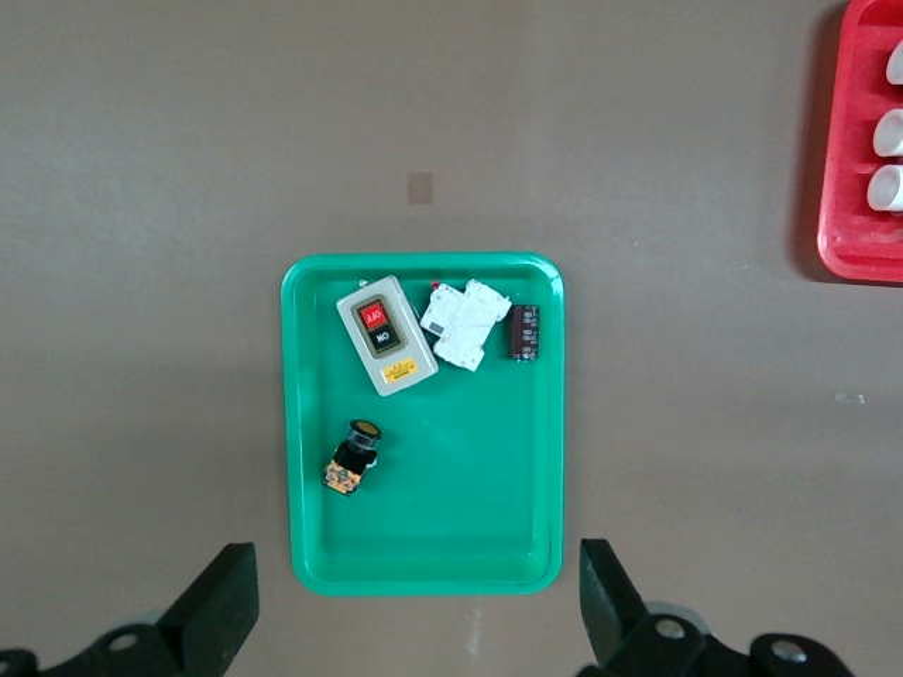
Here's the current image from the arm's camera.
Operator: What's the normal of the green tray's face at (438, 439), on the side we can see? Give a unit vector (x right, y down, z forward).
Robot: x=-0.01, y=0.09, z=-1.00
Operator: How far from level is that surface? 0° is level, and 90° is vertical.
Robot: 1 deg.
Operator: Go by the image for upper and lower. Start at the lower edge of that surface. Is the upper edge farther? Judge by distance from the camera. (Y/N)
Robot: N
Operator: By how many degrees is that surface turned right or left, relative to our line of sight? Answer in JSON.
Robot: {"direction": "left", "degrees": 2}
